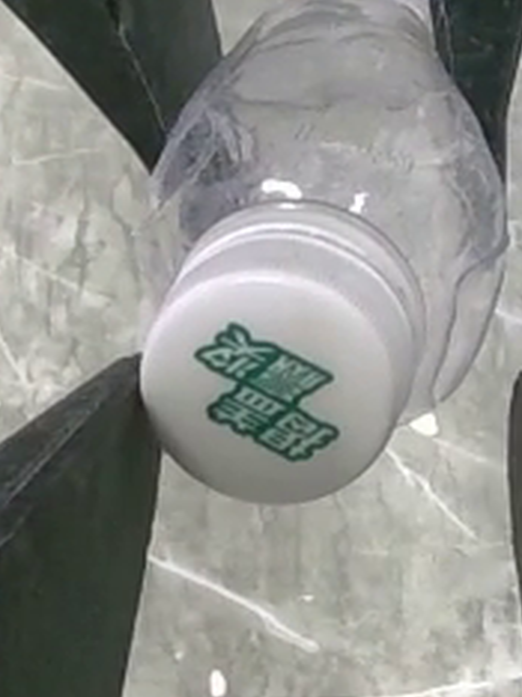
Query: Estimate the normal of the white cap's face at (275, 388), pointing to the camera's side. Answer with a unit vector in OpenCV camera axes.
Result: (-0.17, 0.46, -0.87)
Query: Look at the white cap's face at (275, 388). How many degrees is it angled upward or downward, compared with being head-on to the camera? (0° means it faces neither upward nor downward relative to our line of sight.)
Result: down by 30°
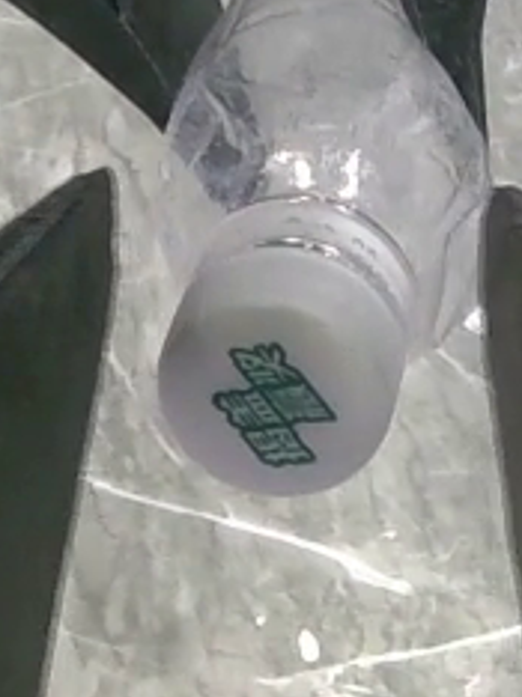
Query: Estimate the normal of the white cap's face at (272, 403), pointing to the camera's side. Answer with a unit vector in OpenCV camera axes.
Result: (-0.28, 0.48, -0.83)
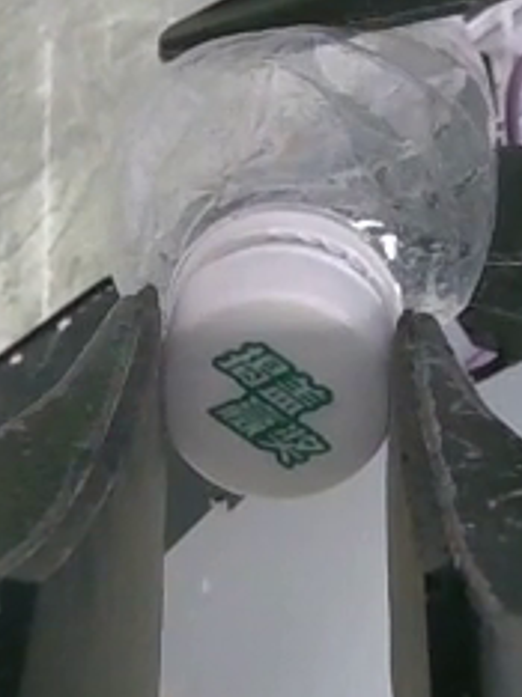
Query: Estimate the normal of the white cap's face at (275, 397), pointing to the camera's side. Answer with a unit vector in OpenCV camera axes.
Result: (-0.04, 0.41, -0.91)
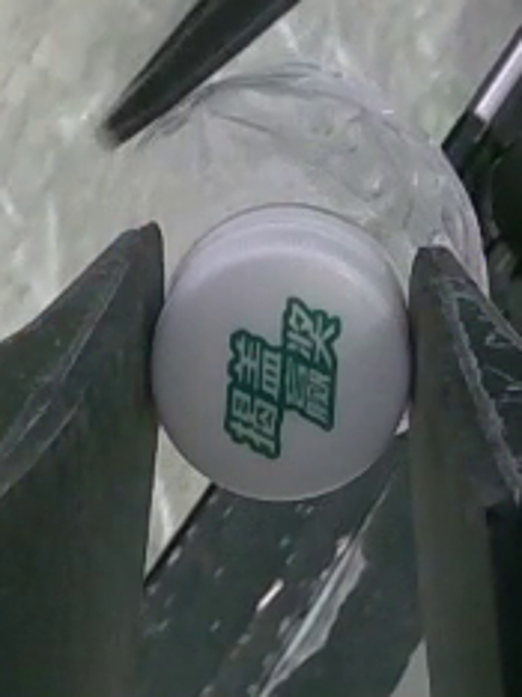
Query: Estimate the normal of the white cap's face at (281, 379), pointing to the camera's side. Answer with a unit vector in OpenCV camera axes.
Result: (-0.01, 0.33, -0.94)
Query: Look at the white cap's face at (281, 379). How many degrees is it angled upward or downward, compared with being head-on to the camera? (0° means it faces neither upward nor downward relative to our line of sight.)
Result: down by 21°
